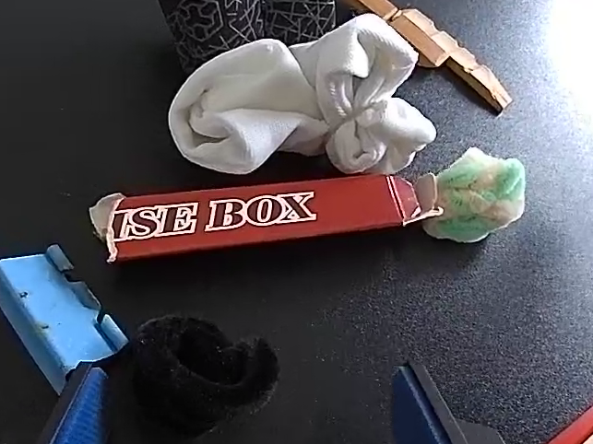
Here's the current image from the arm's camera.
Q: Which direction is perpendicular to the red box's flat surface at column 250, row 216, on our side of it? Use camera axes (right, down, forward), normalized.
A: x=0.30, y=-0.39, z=-0.87
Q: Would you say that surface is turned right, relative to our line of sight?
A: yes
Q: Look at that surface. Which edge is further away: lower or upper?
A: upper
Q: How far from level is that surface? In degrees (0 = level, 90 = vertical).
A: 6 degrees
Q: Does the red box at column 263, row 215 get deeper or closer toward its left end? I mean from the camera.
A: closer
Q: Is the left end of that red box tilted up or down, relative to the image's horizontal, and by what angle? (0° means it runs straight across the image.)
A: down by 7 degrees
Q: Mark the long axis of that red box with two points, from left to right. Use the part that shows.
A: column 98, row 235 and column 429, row 196
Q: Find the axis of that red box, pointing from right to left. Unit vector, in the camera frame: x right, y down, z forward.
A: x=-0.92, y=0.11, z=-0.37
